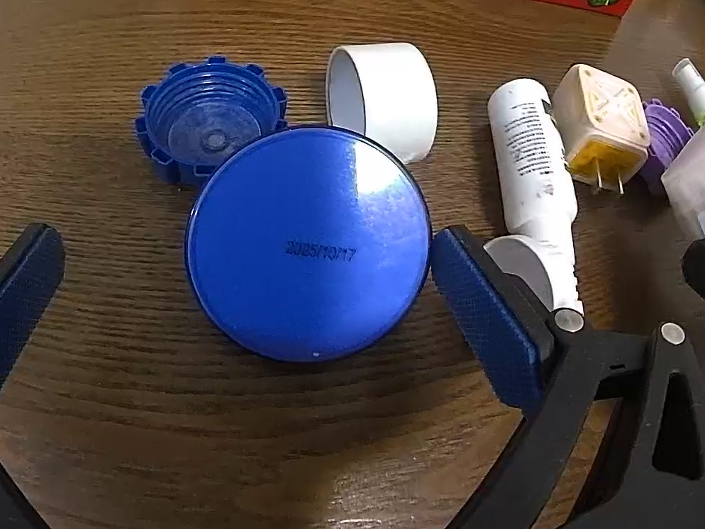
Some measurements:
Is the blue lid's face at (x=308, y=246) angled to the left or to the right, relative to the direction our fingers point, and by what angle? 4° left
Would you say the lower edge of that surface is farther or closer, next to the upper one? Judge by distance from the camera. Farther
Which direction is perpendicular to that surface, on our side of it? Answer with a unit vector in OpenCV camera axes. [0.20, 0.18, -0.96]
